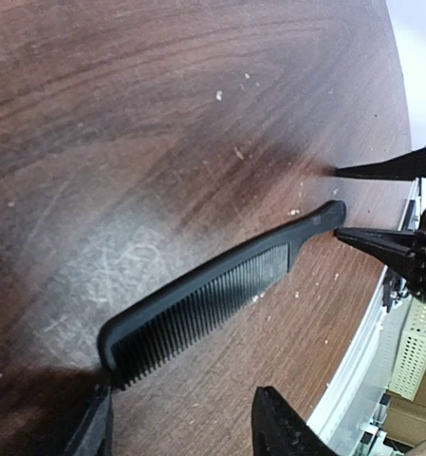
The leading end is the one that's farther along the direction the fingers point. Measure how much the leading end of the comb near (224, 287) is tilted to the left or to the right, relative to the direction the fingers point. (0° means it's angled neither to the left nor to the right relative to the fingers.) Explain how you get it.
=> Ends: right (342, 201); left (100, 365)
Axis, left to right (right, down, forward): (0.67, -0.33, 0.66)
Fingers: (-0.09, -0.38, 0.92)
Result: 47 deg right
